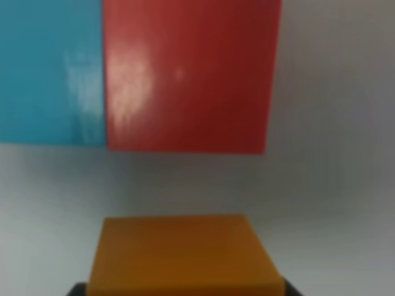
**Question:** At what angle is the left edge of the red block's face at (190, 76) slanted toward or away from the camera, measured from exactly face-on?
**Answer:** 0 deg

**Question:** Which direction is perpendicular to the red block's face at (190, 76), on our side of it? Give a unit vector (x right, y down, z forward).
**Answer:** (0.02, 0.23, -0.97)

